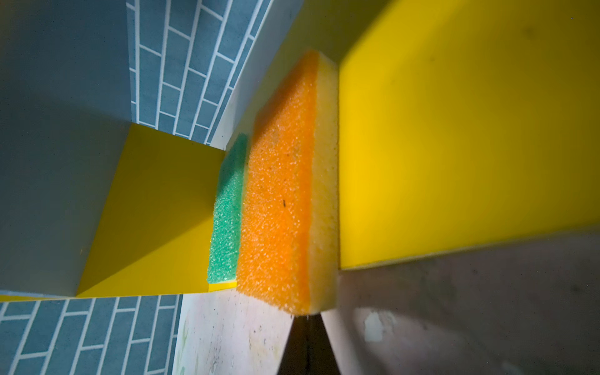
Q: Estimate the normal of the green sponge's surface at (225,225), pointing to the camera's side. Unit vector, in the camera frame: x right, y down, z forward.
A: [-0.82, -0.21, -0.53]
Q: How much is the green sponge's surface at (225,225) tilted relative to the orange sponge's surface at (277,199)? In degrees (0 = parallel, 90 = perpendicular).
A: 2°
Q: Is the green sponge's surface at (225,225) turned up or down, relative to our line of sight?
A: up
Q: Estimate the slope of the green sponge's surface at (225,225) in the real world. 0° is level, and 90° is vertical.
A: 2°
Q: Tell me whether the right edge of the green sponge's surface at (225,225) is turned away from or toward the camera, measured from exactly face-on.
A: toward the camera
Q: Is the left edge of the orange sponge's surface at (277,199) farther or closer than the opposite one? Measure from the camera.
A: farther
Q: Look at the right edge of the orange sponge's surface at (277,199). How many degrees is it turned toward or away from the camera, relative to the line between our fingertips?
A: 56° toward the camera
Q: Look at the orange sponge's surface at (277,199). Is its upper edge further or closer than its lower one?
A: further
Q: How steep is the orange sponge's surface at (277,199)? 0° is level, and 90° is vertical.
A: 3°
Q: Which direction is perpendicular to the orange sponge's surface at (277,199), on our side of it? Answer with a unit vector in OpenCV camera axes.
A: [-0.83, -0.22, -0.50]
